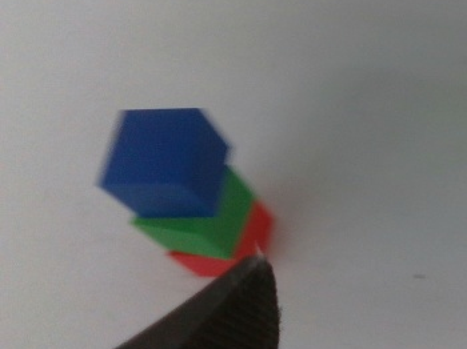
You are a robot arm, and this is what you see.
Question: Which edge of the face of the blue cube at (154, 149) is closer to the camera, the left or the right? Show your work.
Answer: Normal (right, down, forward): x=-0.37, y=-0.42, z=-0.83
Result: The right edge.

